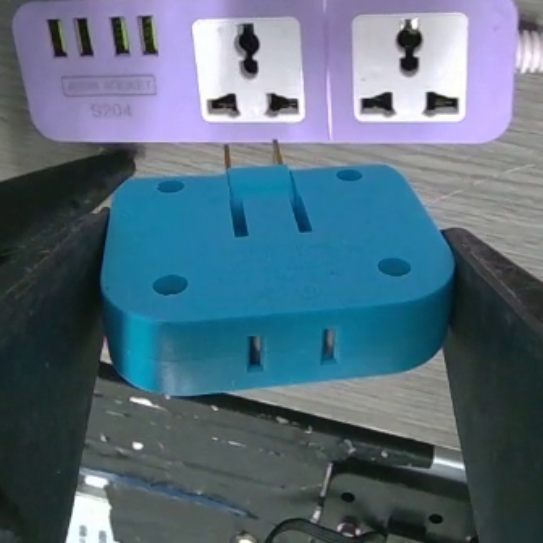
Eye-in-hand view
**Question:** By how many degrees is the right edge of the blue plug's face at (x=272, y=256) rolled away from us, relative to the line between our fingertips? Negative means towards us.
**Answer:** 1

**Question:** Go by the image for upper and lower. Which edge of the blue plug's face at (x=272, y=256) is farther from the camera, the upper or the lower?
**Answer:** Upper

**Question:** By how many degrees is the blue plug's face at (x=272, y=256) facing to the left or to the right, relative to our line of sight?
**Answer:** 0°

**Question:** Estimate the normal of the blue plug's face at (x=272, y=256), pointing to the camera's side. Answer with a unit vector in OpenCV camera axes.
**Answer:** x=0.00, y=-0.78, z=-0.62

